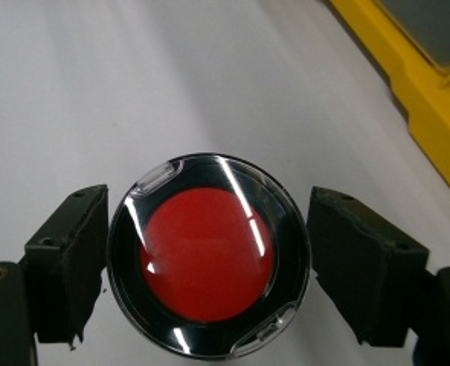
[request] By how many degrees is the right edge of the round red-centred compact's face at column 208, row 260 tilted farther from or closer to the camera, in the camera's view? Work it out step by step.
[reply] Normal (right, down, forward): [0.08, -0.28, -0.96]
Result: 2° farther
